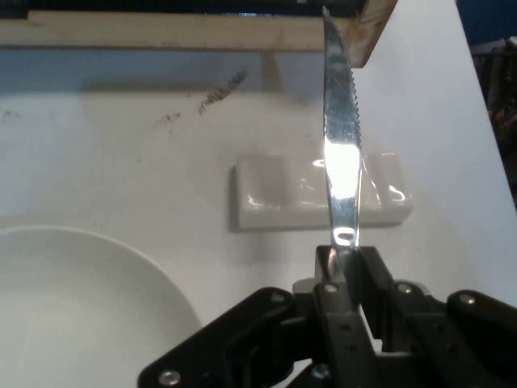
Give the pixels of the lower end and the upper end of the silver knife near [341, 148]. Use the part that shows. [348, 283] and [335, 6]
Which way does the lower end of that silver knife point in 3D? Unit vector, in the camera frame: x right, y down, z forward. [0.00, 0.95, -0.30]
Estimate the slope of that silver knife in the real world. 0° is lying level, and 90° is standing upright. 7°
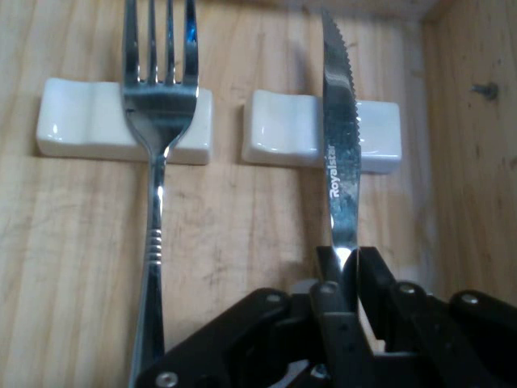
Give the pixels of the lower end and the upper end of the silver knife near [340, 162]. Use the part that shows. [346, 309] and [336, 8]
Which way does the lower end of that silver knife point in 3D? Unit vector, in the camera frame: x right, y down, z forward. [-0.04, 0.92, -0.39]
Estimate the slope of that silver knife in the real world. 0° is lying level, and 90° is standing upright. 4°
